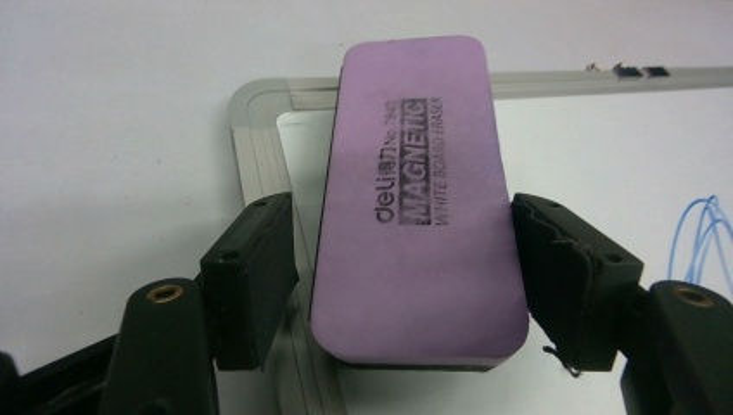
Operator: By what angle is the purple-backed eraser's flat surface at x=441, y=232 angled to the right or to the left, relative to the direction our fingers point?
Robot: Left by 2 degrees.
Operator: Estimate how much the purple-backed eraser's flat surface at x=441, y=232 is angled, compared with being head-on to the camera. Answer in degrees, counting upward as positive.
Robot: 23
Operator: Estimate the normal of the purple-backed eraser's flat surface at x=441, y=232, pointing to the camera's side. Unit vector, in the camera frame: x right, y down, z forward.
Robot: [-0.03, -0.45, -0.89]
